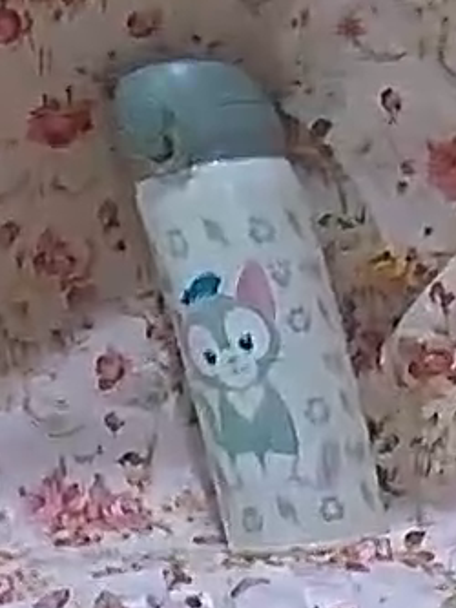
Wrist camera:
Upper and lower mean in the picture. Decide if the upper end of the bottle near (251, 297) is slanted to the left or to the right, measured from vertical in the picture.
To the left.
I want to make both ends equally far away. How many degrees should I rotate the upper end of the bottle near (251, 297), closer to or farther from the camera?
Turn it 3 degrees closer to the camera.
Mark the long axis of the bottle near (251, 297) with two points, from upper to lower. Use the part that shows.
(178, 52) and (306, 550)
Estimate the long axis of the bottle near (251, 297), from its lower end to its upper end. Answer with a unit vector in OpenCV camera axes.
(-0.18, -0.98, 0.05)
